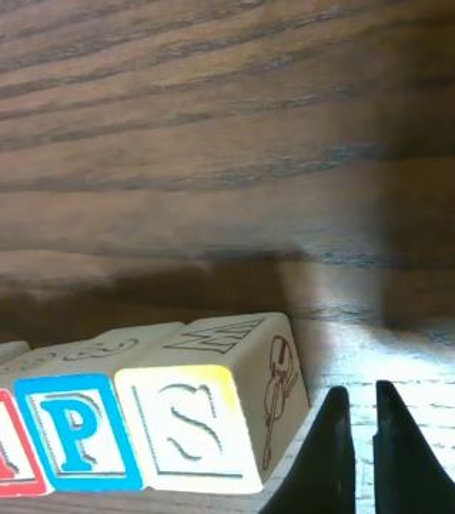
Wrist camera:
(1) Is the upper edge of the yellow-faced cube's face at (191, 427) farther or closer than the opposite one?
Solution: closer
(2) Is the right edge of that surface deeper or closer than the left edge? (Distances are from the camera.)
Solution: closer
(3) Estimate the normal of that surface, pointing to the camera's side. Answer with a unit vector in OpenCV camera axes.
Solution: [-0.49, 0.24, -0.84]
